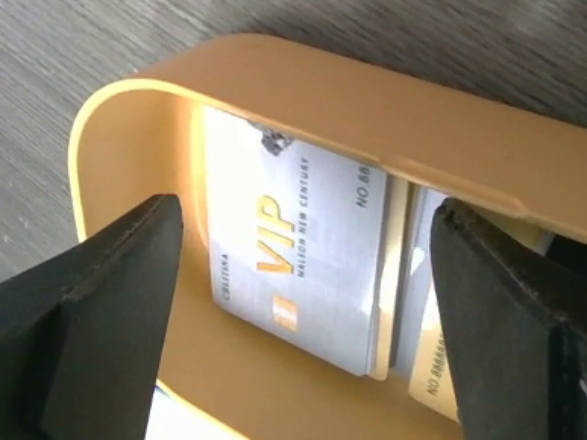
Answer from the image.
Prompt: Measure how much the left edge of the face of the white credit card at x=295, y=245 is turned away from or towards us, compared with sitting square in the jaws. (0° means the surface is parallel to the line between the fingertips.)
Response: away from us by 31 degrees

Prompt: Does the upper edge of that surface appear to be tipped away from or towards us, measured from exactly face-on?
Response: towards us

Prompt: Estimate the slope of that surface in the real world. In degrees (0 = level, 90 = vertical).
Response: 1 degree

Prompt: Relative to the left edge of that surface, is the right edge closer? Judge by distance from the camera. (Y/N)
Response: Y

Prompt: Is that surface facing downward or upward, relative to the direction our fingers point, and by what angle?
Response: upward by 22 degrees

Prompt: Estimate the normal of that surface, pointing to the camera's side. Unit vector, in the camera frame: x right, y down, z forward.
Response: (-0.53, 0.50, -0.68)

